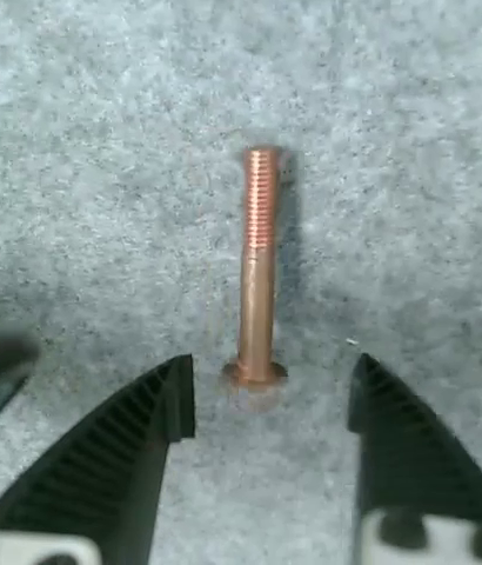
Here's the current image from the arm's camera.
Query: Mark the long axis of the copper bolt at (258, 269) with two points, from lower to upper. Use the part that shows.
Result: (254, 390) and (263, 147)
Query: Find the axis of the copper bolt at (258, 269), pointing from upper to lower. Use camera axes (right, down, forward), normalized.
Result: [-0.02, 0.92, 0.39]
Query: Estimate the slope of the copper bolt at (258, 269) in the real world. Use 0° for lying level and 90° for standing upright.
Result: 5 degrees.
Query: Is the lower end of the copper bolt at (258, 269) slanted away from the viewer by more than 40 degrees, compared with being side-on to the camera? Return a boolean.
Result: False
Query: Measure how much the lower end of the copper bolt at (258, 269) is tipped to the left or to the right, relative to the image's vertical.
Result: 2 degrees to the left.
